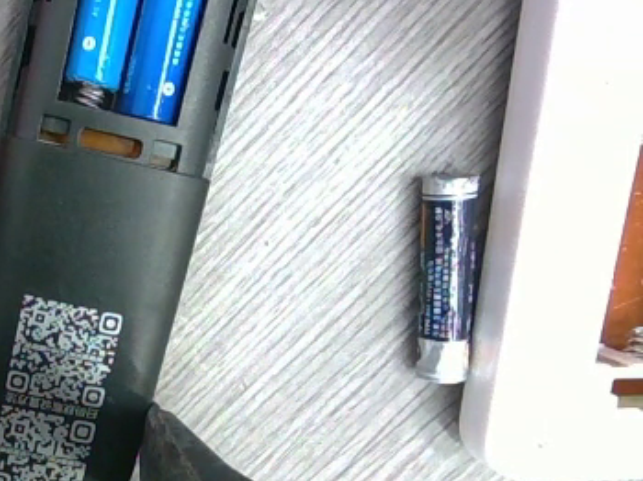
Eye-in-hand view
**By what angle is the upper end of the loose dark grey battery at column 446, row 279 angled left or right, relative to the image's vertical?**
Right by 1 degree

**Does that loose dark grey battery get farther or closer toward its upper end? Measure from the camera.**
Closer

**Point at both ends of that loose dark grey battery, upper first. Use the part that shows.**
column 448, row 172 and column 444, row 383

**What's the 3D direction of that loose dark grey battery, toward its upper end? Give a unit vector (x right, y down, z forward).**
[-0.05, -0.98, -0.19]

